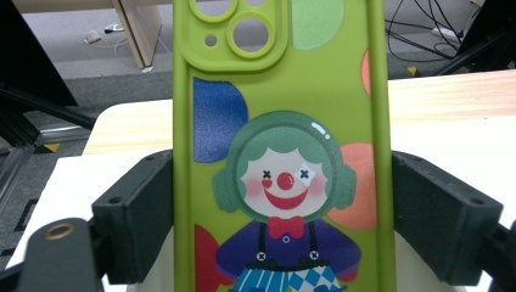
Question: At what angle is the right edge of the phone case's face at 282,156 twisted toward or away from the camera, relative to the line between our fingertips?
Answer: 0°

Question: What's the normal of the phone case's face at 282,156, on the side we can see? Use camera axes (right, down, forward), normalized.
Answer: (0.00, -0.01, -1.00)

